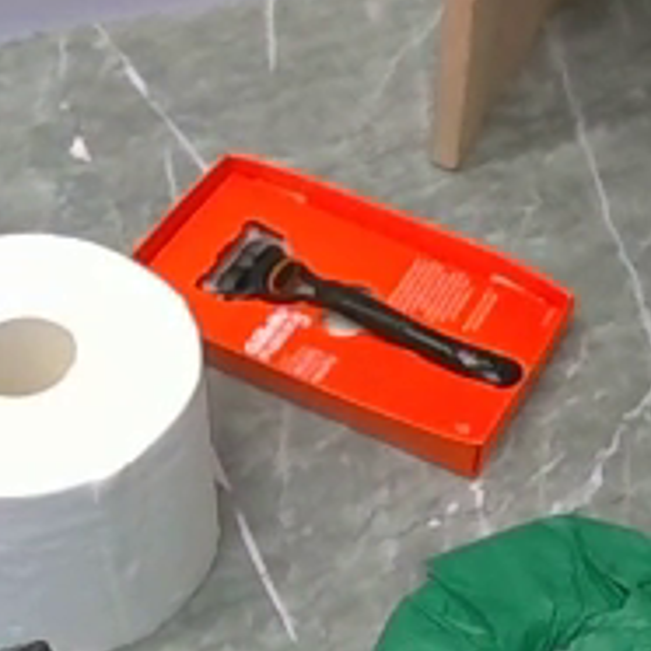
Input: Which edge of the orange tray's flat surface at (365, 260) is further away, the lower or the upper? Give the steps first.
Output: Normal (right, down, forward): x=0.01, y=-0.65, z=-0.76
Result: upper
